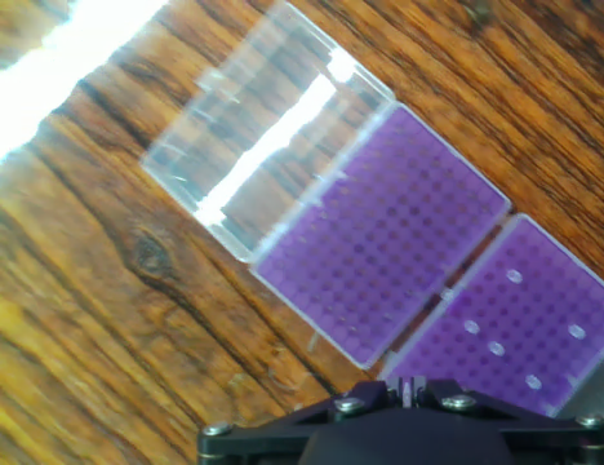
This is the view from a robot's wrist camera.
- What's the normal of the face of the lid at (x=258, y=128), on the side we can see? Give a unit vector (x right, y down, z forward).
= [-0.20, 0.00, -0.98]
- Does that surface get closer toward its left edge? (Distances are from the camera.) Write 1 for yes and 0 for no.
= 0
